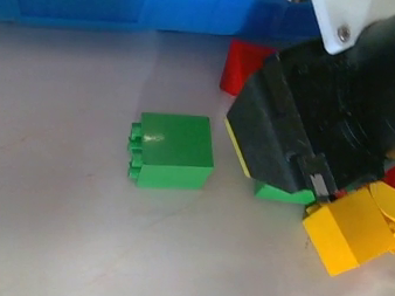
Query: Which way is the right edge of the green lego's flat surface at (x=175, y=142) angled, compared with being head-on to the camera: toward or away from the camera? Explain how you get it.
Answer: Normal (right, down, forward): [0.23, -0.43, -0.87]
Result: Away from the camera
